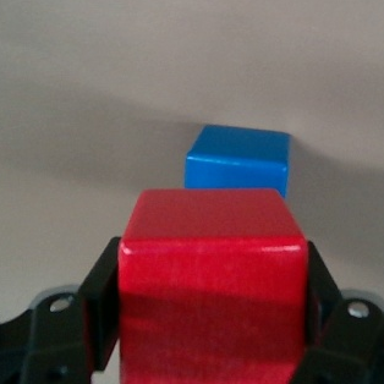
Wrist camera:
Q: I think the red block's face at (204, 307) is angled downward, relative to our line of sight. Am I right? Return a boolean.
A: true
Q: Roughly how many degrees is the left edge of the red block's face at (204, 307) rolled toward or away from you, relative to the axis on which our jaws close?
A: 4° toward
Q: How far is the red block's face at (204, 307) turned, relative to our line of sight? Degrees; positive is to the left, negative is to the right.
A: 0
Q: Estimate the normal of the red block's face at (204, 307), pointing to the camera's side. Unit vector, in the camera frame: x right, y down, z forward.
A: x=-0.03, y=0.30, z=-0.95
